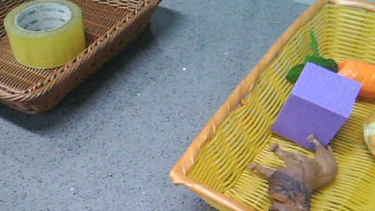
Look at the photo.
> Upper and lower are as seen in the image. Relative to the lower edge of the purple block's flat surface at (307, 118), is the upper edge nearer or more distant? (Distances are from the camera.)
nearer
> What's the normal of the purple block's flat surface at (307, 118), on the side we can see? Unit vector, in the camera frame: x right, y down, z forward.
(-0.48, 0.55, -0.68)
